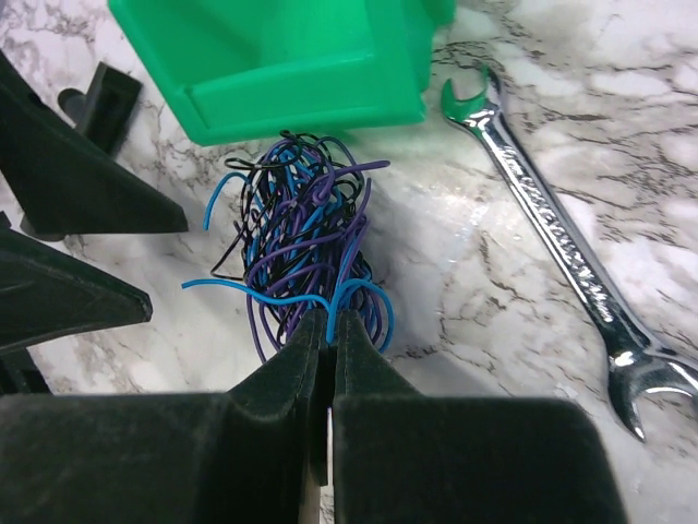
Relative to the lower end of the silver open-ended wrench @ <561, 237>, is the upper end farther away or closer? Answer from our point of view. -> Farther away
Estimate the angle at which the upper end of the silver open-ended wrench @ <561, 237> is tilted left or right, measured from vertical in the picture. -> Left by 33 degrees
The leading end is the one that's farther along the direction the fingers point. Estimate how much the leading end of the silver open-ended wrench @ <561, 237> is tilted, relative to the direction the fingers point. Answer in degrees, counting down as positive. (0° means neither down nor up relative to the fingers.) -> -19
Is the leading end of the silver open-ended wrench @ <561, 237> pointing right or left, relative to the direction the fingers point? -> Left
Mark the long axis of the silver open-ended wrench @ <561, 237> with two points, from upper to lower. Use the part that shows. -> <455, 75> and <684, 428>
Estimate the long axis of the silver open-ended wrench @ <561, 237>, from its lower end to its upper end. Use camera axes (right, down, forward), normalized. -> (-0.38, -0.86, 0.34)
